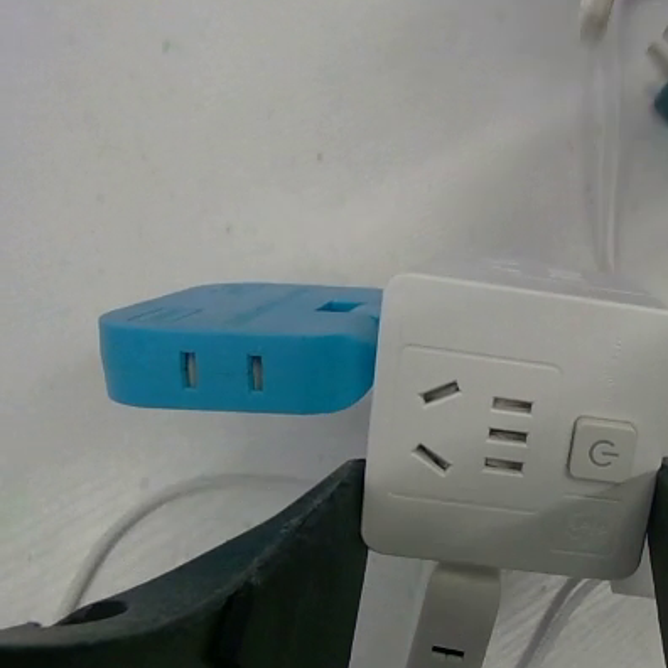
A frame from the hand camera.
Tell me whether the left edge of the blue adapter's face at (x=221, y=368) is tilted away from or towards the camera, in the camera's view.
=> Away
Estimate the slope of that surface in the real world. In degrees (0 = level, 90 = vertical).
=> 26°
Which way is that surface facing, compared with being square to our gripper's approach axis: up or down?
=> Up
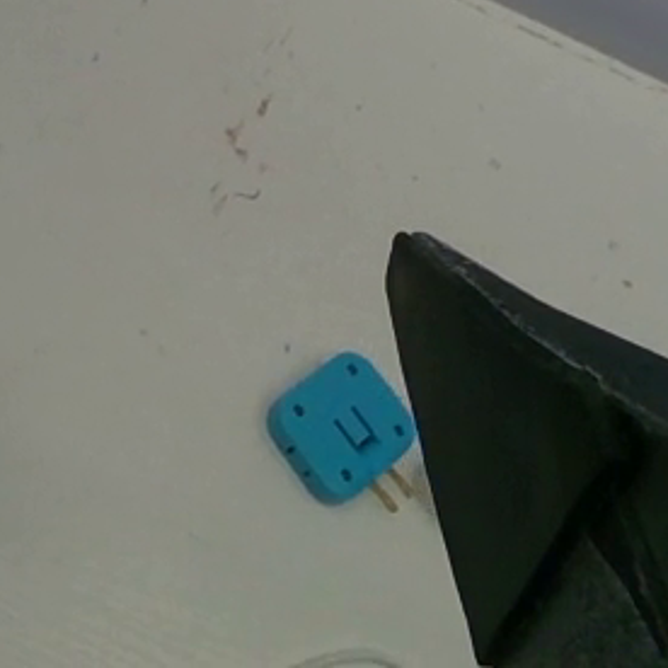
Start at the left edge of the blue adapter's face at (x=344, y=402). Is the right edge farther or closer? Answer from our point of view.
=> Farther
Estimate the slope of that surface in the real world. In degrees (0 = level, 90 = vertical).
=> 1°
